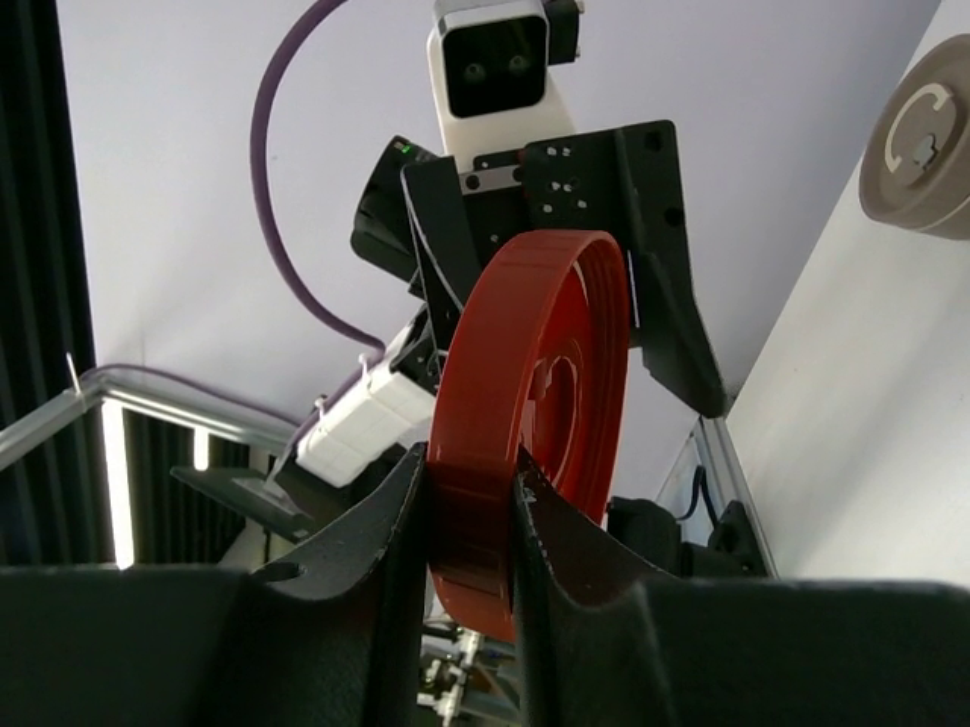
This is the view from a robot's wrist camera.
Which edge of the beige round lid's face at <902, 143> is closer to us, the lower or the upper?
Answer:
lower
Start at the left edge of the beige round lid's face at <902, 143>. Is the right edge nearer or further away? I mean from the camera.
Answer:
nearer
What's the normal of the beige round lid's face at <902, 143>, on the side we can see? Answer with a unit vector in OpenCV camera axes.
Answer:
[-0.98, -0.20, 0.04]
